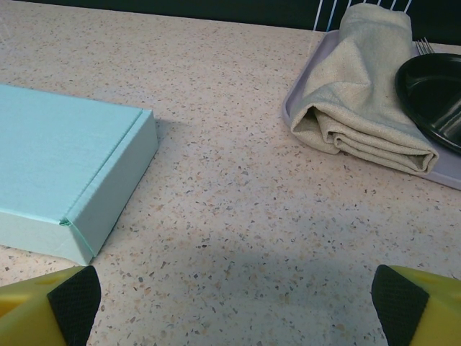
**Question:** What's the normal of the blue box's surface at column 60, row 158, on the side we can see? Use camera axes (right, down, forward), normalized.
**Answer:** (0.04, -0.64, -0.76)

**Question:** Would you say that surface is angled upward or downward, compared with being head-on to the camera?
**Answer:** upward

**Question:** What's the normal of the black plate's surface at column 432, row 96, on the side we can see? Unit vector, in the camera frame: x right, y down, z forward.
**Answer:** (0.06, -0.50, -0.86)

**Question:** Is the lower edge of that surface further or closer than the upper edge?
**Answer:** closer

